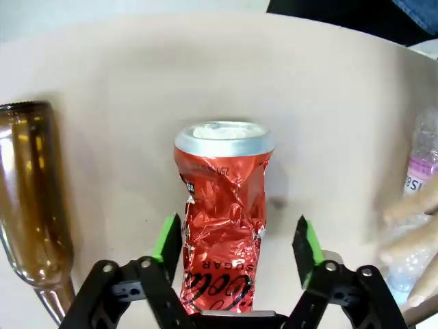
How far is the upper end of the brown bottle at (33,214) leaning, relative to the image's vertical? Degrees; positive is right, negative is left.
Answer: -10
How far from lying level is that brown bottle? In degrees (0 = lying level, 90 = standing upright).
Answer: 2 degrees.
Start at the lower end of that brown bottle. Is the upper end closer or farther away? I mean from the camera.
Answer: Closer.
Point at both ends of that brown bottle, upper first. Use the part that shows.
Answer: (25,102) and (65,321)
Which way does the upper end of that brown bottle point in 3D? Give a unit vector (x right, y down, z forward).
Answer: [0.08, -0.98, -0.21]
